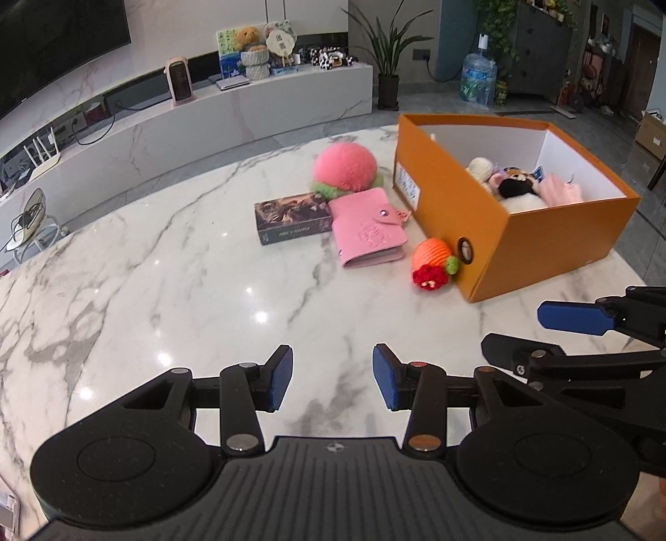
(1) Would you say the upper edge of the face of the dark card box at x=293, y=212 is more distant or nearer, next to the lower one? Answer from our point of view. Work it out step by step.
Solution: Normal (right, down, forward): x=-0.02, y=-0.65, z=-0.76
Result: More distant.
